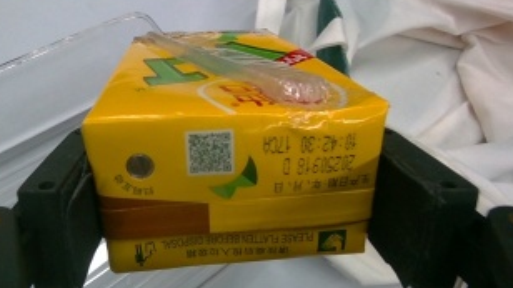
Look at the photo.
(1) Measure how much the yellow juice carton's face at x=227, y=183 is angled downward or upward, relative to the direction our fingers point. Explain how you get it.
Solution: Normal (right, down, forward): [0.19, 0.39, -0.90]
Fingers: [-0.16, -0.36, 0.92]
Result: 2 degrees downward
